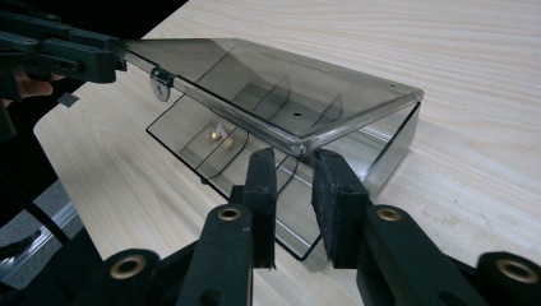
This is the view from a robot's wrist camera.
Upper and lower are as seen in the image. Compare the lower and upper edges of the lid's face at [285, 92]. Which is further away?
upper

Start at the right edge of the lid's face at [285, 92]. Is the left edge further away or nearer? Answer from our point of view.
nearer

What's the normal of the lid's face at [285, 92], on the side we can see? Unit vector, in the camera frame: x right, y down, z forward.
[0.09, -0.85, -0.52]

